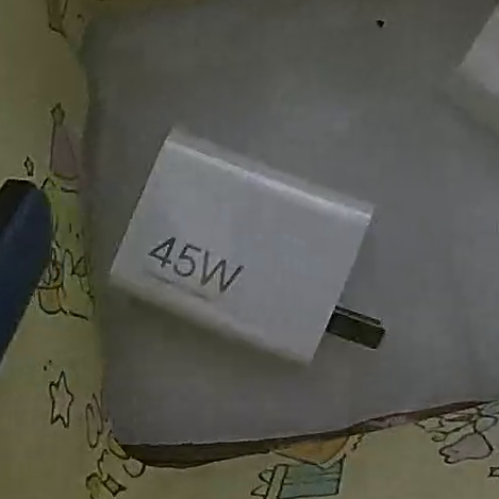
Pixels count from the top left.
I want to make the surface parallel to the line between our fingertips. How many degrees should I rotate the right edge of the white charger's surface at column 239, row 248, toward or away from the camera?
Turn it 3 degrees away from the camera.
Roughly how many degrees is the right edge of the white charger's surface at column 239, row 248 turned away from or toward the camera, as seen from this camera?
5 degrees toward.
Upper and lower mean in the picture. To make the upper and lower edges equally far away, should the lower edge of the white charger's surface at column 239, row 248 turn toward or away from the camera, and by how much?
Turn it 4 degrees toward the camera.
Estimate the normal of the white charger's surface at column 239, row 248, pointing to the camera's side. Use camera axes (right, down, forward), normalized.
x=-0.08, y=0.07, z=-0.99
